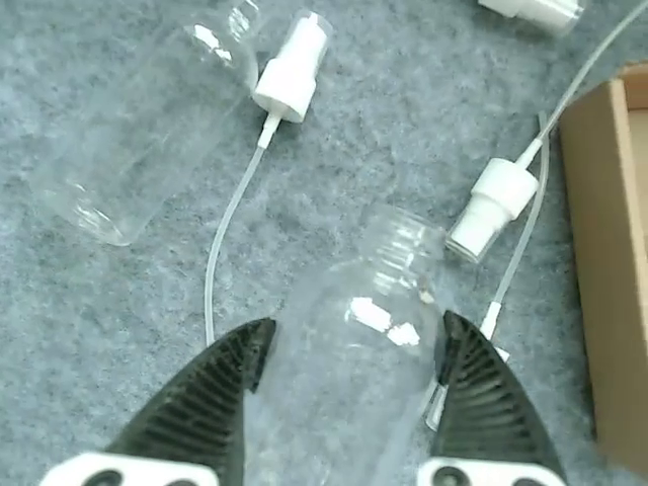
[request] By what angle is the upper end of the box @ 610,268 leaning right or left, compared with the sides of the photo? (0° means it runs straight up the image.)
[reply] Left by 3 deg.
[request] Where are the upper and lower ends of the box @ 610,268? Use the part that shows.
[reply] 598,72 and 621,473
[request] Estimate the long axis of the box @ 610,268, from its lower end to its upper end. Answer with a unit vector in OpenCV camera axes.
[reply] x=-0.05, y=-1.00, z=0.02
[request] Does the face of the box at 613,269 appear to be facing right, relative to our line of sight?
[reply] No.
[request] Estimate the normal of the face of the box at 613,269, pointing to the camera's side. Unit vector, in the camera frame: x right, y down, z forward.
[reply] x=-1.00, y=0.07, z=-0.01
